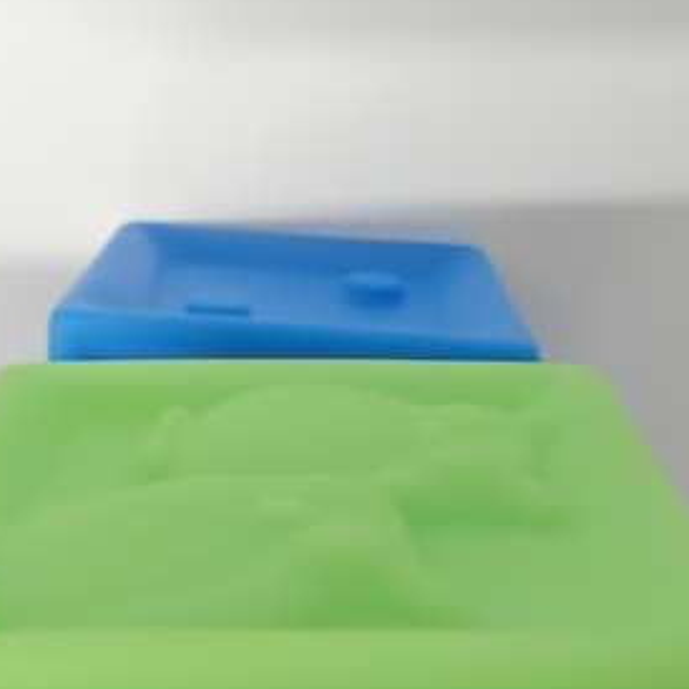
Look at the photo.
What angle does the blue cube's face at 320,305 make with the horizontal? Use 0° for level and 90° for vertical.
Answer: 88 deg
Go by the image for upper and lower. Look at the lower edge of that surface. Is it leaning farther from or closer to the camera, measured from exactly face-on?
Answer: closer to the camera
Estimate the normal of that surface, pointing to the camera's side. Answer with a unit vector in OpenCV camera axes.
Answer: [0.07, -0.95, -0.30]
